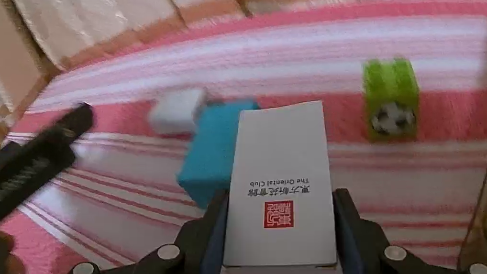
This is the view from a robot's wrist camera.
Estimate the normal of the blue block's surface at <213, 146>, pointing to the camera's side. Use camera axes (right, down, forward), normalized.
[-0.37, -0.65, -0.66]
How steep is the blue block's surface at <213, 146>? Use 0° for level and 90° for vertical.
2 deg
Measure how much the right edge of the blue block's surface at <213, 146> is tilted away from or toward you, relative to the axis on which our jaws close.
toward me by 17 deg
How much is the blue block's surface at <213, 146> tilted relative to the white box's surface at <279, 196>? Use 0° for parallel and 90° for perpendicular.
10 deg
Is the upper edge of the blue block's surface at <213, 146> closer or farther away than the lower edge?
farther away
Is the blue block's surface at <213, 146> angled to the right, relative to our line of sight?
nope
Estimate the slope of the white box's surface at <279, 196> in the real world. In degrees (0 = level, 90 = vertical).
9 deg
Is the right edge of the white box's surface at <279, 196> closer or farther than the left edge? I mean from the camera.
closer
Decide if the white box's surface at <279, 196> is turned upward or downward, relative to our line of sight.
upward
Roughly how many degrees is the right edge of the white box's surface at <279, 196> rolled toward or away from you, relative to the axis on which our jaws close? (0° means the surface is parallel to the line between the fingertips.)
toward me by 9 deg
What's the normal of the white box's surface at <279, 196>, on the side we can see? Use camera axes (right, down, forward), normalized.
[-0.25, -0.59, -0.77]
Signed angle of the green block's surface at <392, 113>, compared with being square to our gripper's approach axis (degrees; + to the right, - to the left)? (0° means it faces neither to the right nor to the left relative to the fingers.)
-12
